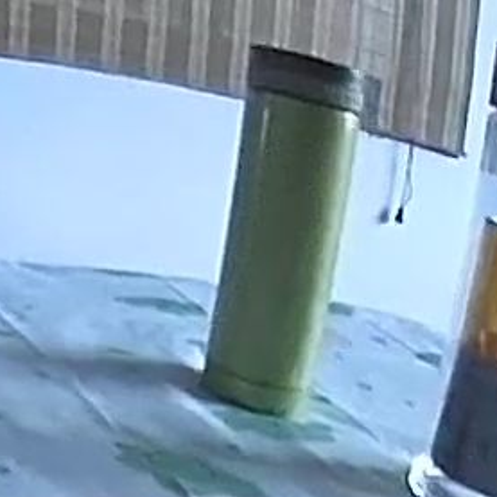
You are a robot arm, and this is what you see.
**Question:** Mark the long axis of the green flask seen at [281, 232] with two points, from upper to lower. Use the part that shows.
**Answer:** [309, 54] and [244, 409]

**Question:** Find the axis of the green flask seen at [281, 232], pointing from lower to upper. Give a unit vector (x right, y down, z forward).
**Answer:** (0.22, -0.97, -0.11)

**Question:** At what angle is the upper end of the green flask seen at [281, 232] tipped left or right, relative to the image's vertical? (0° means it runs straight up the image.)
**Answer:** 10 degrees right.

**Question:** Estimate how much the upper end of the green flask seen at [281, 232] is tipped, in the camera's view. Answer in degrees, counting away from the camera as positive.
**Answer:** -5

